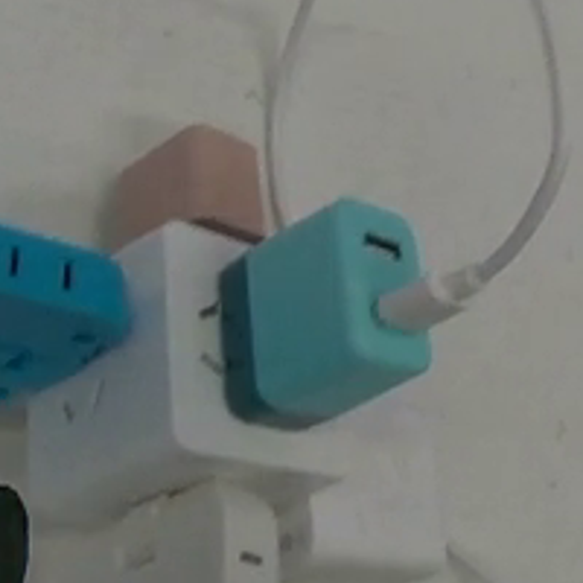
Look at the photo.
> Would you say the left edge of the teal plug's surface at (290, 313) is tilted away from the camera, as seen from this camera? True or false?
True
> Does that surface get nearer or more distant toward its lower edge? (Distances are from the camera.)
Nearer
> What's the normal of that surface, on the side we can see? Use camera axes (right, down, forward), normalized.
x=-0.74, y=-0.19, z=-0.64
